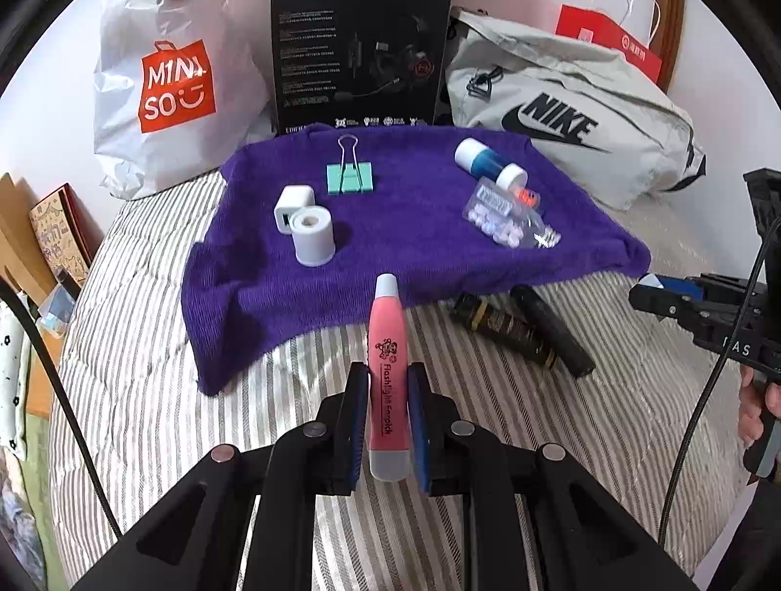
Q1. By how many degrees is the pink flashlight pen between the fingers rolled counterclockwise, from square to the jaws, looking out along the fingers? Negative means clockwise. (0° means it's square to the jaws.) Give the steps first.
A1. Ends: upper (385, 273); lower (390, 481)
Axis, lower to upper (right, down, forward): x=-0.03, y=-0.94, z=0.34
Fingers: x=-0.03, y=-0.27, z=0.96
Result: 2

